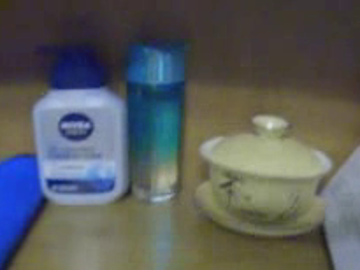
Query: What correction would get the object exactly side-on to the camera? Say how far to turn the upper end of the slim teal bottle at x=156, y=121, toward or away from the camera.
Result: Turn it away from the camera by 22°.
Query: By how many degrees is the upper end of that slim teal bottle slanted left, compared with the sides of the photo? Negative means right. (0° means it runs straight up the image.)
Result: -2
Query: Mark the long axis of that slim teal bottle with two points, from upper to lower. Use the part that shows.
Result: x=158, y=43 and x=154, y=202
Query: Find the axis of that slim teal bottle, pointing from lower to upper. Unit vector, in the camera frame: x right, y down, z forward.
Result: (0.05, -0.92, -0.38)
